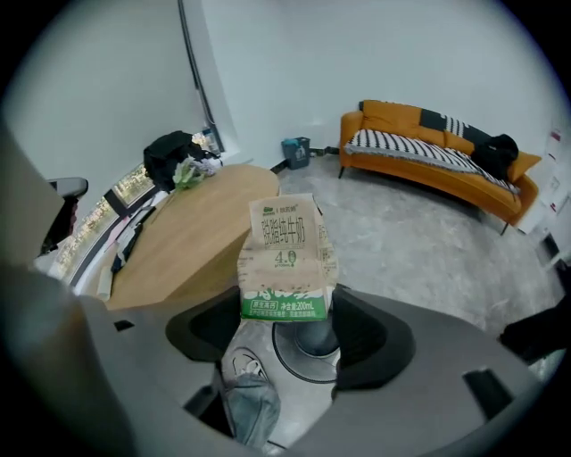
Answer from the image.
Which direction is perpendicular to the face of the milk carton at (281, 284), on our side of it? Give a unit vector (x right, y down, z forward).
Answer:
(-0.06, -0.42, -0.91)
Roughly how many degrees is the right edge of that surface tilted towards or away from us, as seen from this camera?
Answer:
5° towards
